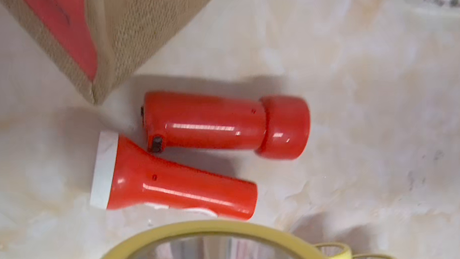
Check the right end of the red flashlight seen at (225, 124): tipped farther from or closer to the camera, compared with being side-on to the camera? Farther from the camera
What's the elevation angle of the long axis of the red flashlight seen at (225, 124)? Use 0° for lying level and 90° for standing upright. 4 deg
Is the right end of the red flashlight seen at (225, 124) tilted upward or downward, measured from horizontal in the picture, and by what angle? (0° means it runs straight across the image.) 4 deg downward
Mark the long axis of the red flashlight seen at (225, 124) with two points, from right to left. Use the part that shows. (309, 130) and (143, 118)
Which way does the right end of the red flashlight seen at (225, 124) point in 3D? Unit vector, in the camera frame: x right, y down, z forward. x=0.96, y=0.07, z=0.29
